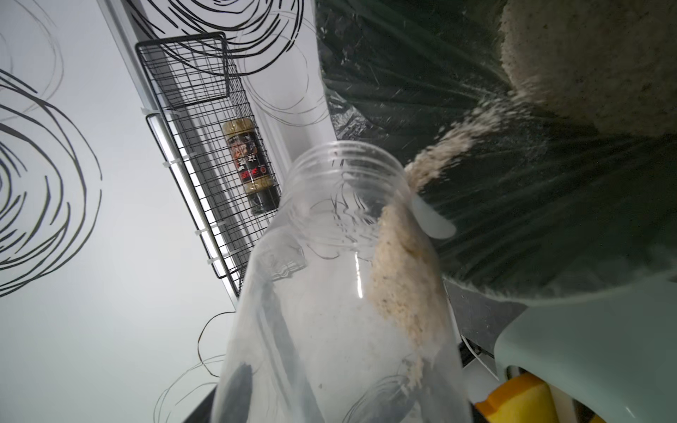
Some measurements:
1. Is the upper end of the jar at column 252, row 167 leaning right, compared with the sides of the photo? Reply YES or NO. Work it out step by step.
Ends: upper column 233, row 119; lower column 270, row 211
Result: NO
